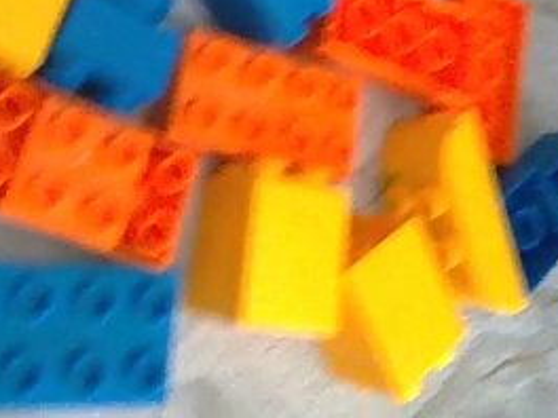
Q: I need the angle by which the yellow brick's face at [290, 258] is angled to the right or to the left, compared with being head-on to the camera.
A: 33 degrees to the right.
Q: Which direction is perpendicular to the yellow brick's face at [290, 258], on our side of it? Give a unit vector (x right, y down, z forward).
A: [0.54, 0.01, -0.84]
